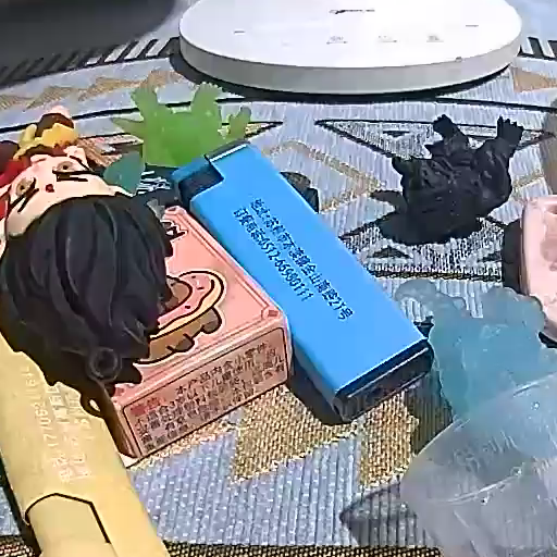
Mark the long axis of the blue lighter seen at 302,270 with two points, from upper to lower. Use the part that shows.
204,147 and 398,395
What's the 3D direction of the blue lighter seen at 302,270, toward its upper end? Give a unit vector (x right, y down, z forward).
[-0.50, -0.67, 0.55]
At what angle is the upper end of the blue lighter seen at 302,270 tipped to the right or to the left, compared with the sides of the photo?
38 deg left
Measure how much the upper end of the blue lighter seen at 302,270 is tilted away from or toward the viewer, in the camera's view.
35 deg away
